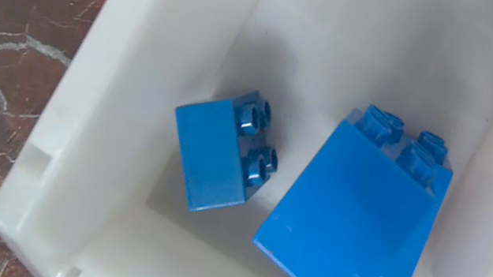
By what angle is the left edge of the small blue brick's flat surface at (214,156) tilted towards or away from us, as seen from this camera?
Away by 22 degrees.

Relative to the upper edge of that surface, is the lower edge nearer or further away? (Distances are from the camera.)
Further away.

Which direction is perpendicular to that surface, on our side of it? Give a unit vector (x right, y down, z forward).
(-0.31, 0.18, -0.93)

